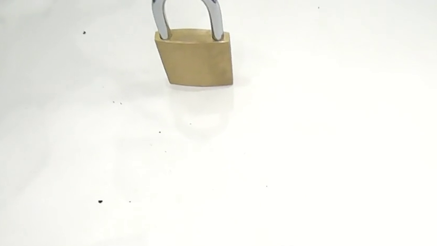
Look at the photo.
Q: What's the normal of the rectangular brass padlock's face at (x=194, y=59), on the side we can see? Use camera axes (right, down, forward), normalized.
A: (-0.05, 0.70, -0.71)
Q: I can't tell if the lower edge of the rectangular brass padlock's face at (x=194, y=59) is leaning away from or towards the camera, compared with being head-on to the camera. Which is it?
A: Away.
